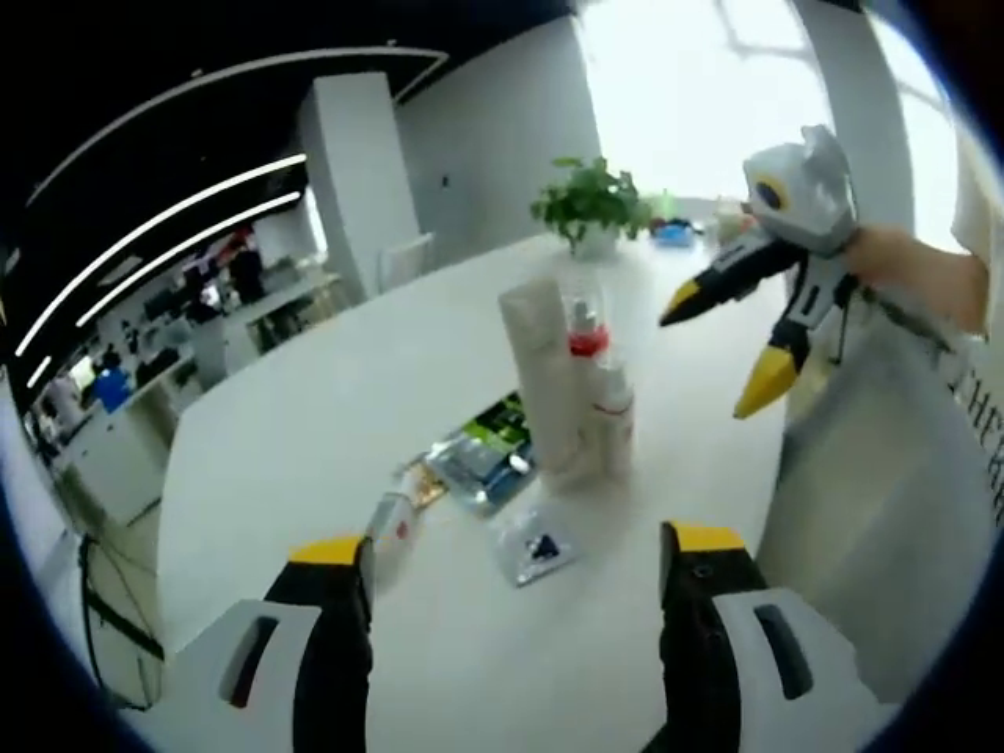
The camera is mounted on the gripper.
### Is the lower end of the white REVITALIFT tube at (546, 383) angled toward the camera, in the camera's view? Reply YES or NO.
NO

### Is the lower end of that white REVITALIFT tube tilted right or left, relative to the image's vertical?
right

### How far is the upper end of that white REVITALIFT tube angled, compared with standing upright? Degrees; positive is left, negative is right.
2

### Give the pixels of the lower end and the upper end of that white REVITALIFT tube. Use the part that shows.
(563, 485) and (527, 281)

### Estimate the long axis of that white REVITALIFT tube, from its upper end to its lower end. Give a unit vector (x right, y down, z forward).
(0.22, 0.84, 0.50)

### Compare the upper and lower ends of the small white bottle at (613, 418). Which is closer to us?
upper

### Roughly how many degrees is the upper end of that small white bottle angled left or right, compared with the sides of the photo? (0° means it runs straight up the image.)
left by 1°

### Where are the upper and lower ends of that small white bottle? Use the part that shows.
(610, 358) and (613, 478)

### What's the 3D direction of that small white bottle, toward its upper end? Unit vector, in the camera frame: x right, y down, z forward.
(-0.20, -0.86, -0.46)

